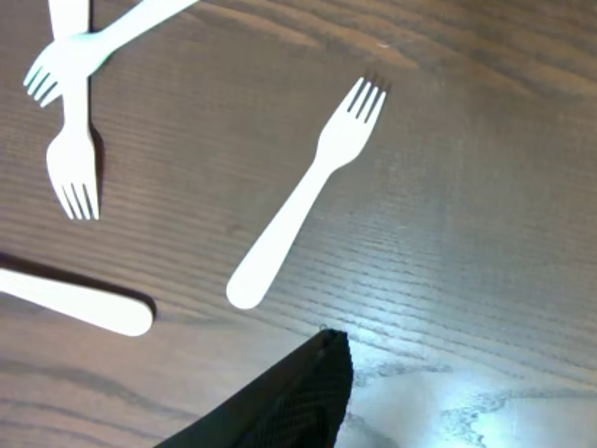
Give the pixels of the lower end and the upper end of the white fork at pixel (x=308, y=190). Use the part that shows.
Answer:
(x=233, y=305) and (x=377, y=86)
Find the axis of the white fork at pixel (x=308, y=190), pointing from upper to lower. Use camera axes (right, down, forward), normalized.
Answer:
x=-0.51, y=0.82, z=0.27
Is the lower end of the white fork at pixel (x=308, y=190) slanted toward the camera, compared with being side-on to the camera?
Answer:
No
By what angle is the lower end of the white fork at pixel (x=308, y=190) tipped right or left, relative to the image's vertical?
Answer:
33° left
